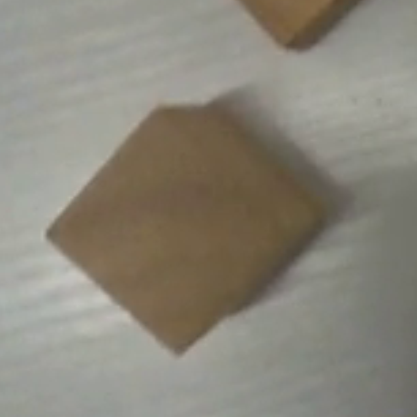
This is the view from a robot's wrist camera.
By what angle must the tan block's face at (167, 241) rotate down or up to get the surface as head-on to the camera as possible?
turn it up by 11 degrees

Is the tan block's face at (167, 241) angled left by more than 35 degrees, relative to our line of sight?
no

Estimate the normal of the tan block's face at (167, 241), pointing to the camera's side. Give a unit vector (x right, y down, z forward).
(-0.27, 0.16, -0.95)

